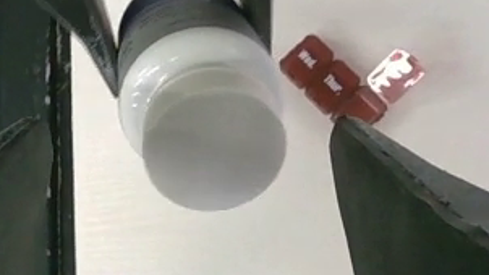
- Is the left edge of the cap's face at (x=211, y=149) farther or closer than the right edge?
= closer
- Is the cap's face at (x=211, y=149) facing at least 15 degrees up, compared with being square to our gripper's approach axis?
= yes
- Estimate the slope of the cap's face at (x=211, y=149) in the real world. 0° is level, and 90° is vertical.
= 39 degrees
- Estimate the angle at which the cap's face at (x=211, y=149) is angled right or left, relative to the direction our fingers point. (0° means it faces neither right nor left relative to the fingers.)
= 7 degrees right
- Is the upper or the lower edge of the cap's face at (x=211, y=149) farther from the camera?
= lower
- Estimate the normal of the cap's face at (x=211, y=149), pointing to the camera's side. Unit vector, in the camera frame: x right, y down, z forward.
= x=0.17, y=0.49, z=-0.86
